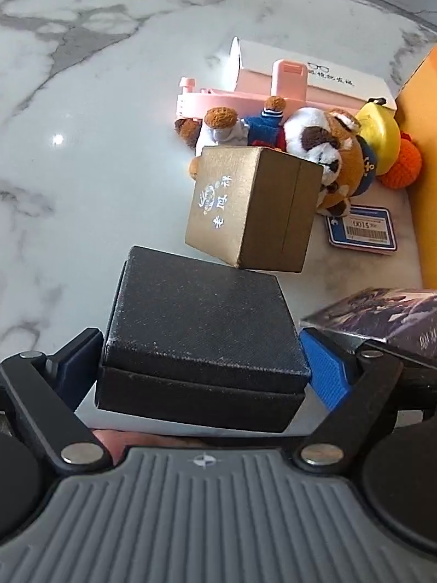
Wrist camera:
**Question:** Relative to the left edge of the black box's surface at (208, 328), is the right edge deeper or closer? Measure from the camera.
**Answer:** Deeper.

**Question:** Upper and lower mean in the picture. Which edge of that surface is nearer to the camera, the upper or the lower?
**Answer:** Lower.

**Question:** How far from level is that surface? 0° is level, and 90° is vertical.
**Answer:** 29°.

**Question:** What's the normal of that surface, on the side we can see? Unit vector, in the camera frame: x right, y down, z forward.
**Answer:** x=0.21, y=-0.76, z=-0.62

